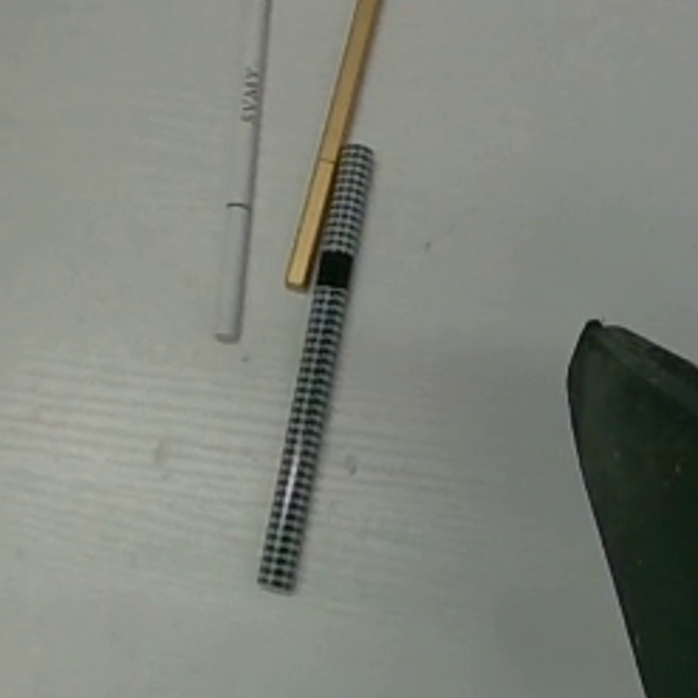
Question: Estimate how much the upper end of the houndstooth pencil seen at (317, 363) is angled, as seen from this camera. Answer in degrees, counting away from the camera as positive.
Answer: 14

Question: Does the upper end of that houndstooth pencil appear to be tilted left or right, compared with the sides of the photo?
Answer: Right.

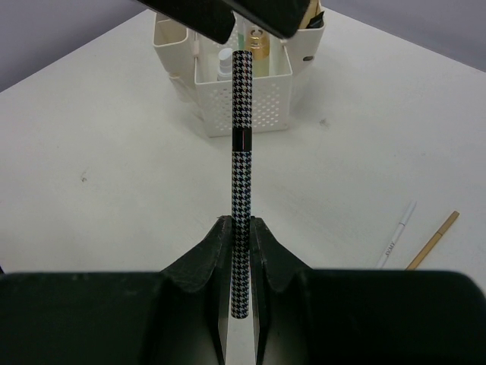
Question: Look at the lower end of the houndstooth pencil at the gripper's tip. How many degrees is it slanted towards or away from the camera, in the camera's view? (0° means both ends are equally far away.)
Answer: Away from the camera by 6 degrees.

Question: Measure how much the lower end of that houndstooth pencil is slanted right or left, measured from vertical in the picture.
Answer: 0 degrees.

